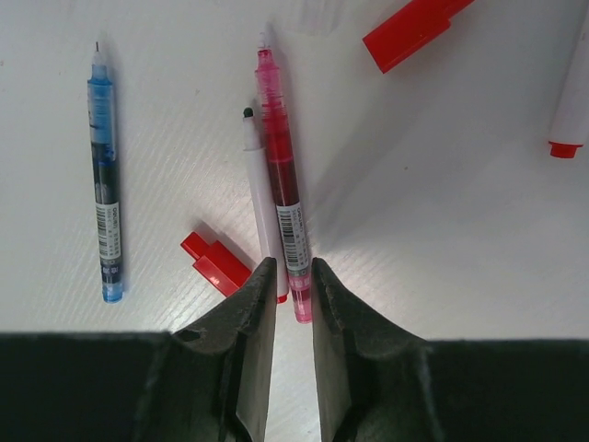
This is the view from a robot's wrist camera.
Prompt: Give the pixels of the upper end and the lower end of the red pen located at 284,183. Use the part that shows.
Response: 262,32 and 305,323

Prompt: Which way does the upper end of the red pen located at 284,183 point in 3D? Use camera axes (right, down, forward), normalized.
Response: x=-0.13, y=-0.92, z=-0.37

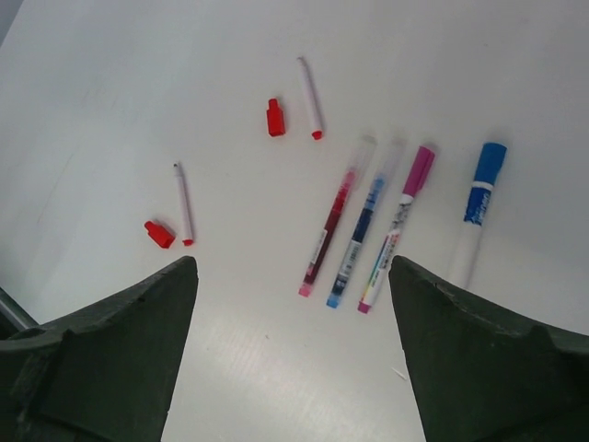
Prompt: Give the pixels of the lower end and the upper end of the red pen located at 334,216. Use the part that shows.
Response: 301,295 and 369,136

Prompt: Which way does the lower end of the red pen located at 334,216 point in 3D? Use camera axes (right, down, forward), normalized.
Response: x=-0.40, y=0.92, z=-0.05

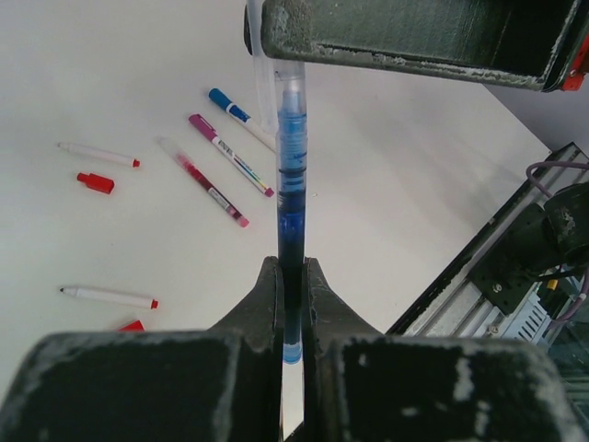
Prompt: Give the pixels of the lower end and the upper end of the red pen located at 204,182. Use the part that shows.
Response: 246,226 and 159,135

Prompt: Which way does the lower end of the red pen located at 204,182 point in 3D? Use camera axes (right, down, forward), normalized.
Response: x=0.70, y=0.69, z=-0.18

